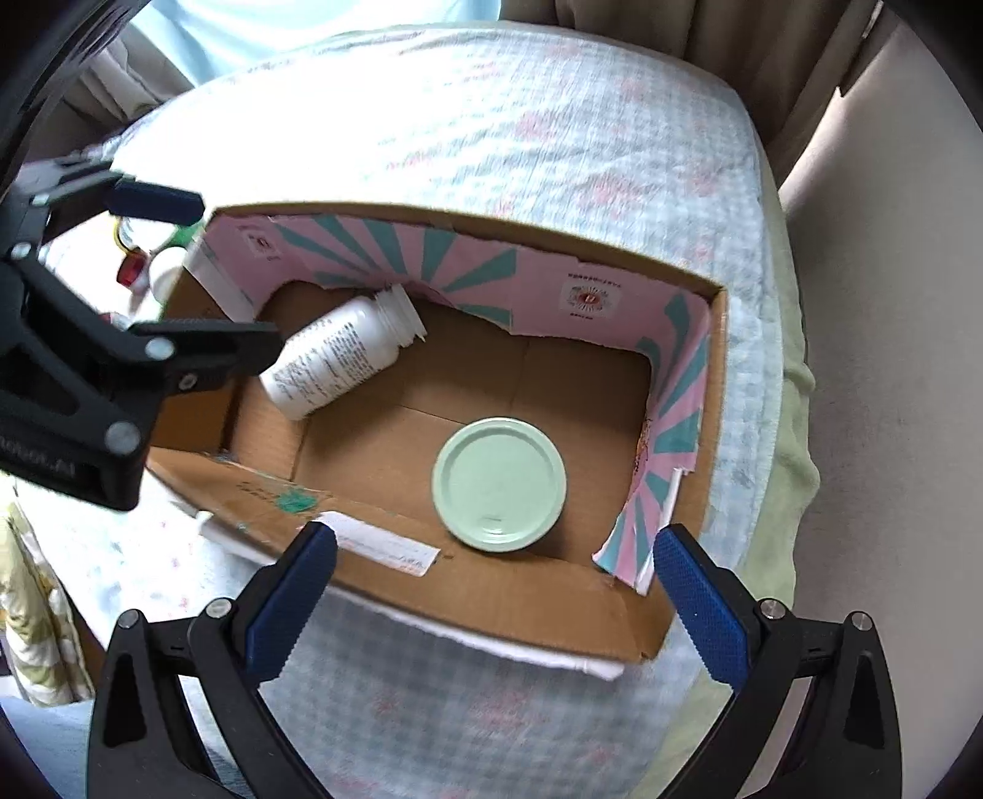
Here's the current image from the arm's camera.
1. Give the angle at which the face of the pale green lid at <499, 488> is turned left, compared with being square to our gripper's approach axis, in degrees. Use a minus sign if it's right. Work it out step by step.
Normal (right, down, forward): (-0.31, -0.16, -0.94)
Fingers: (0.00, -0.21, 0.98)
Result: 20
